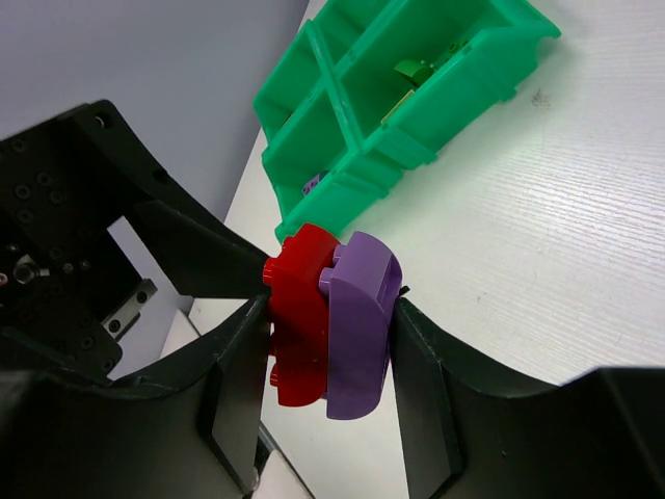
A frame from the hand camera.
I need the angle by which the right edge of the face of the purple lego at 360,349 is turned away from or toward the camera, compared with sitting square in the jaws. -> toward by 13 deg
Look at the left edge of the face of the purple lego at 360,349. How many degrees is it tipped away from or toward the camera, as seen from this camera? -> away by 14 deg
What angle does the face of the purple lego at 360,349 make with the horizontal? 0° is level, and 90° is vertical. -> 53 deg
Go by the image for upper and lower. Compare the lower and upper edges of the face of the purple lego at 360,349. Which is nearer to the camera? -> upper
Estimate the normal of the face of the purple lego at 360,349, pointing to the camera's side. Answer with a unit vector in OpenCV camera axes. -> (-0.23, 0.47, -0.85)
